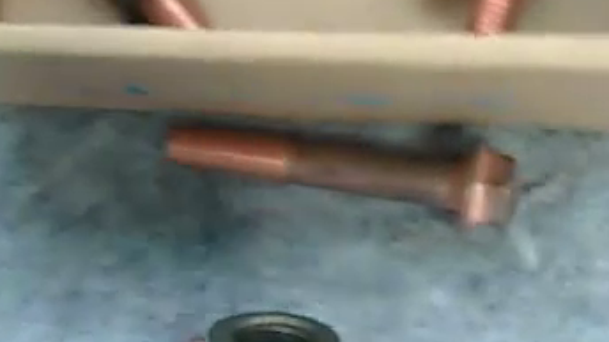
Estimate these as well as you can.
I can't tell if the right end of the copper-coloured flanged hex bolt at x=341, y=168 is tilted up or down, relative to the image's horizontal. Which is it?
down
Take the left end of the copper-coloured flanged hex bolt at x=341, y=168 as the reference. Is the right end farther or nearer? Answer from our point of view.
nearer
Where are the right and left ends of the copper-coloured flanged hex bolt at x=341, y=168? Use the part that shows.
x=516, y=195 and x=167, y=141
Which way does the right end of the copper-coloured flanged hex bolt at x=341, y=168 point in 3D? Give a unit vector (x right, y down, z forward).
(0.96, 0.15, -0.25)
